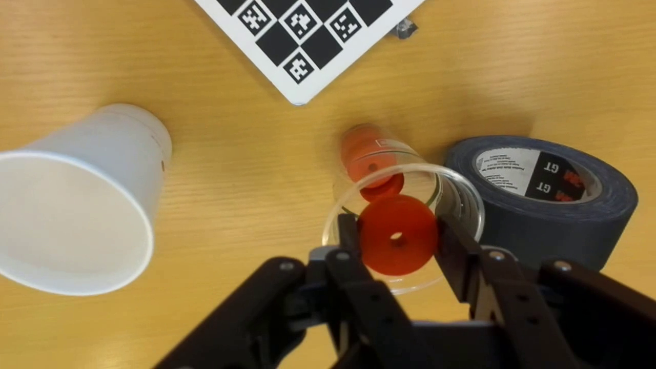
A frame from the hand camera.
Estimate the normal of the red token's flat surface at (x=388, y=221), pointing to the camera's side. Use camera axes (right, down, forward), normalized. (0.01, 0.25, -0.97)
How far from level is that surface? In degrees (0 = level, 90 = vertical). 19°
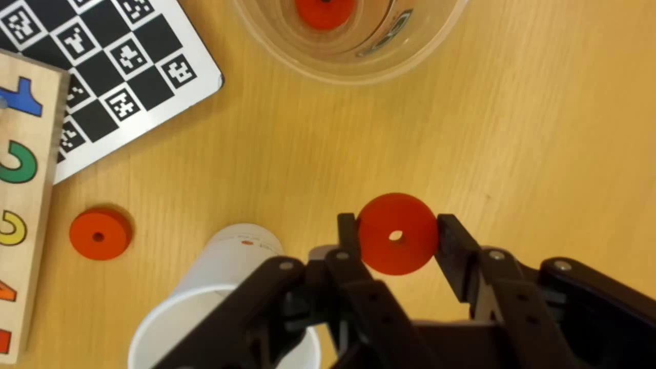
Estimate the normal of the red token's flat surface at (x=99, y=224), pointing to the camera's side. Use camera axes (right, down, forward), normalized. (0.14, 0.30, -0.95)
